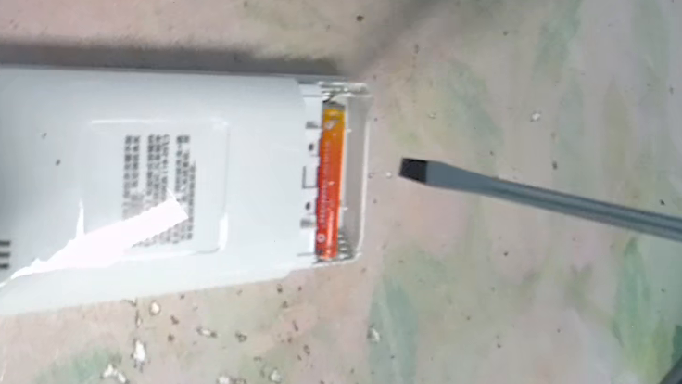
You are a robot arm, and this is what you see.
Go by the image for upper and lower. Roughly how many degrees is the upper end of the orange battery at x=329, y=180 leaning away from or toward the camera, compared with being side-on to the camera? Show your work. Ends: upper x=335, y=102; lower x=323, y=260
Axis, lower to upper (right, down, forward): [0.11, -0.98, -0.15]
Result: toward by 8 degrees
